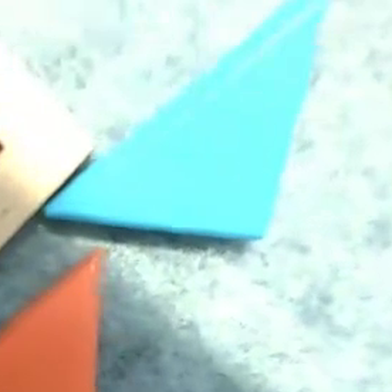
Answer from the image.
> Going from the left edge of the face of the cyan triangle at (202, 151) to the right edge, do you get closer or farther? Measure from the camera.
farther
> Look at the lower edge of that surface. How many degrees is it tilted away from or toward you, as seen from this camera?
7° away from me
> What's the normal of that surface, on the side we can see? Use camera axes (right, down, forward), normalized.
(0.21, 0.19, -0.96)
